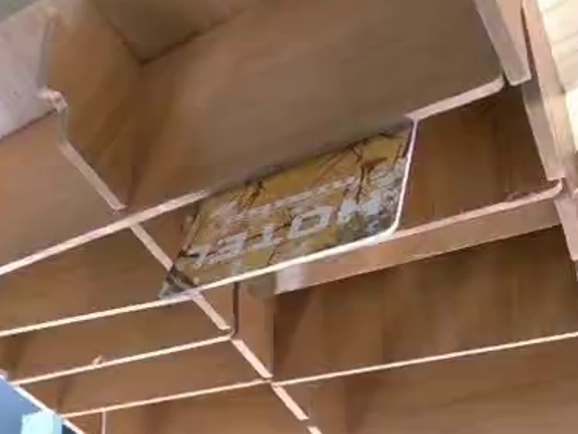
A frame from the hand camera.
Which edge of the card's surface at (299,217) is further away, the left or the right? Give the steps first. Normal (right, down, forward): (-0.46, -0.77, -0.44)
Result: left
